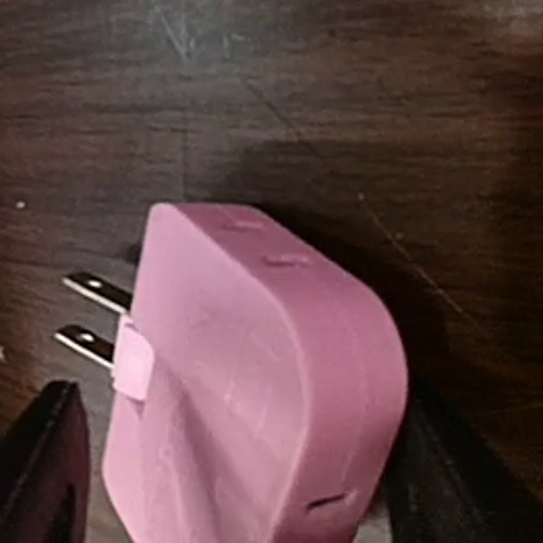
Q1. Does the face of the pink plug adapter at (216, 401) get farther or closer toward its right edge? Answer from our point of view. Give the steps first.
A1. Normal (right, down, forward): [-0.80, 0.03, -0.60]
Result: Closer.

